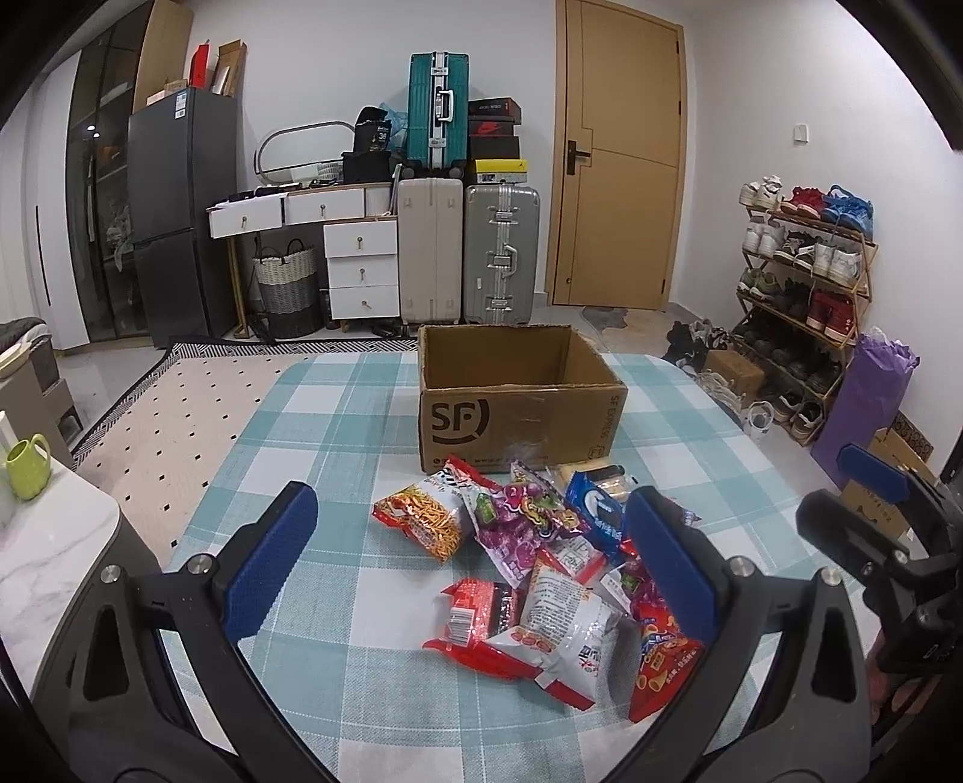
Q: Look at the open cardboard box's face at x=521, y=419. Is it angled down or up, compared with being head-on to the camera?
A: down
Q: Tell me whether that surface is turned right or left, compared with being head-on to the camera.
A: right
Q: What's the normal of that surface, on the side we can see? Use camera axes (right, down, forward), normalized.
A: [0.08, 0.48, -0.87]
